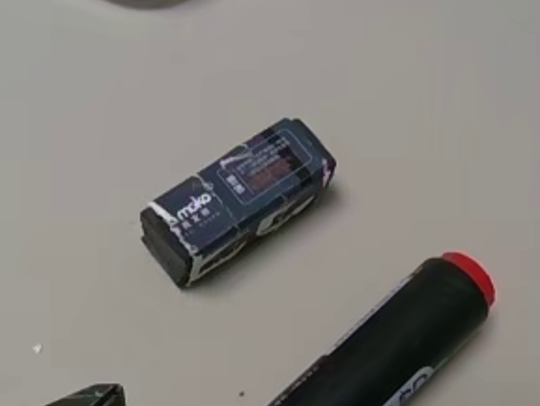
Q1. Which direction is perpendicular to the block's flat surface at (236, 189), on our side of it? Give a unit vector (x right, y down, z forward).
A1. x=0.19, y=-0.48, z=-0.85

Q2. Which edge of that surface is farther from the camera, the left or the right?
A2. Right.

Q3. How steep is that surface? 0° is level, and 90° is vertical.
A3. 4°.

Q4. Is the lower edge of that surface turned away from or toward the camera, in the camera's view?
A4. Toward.

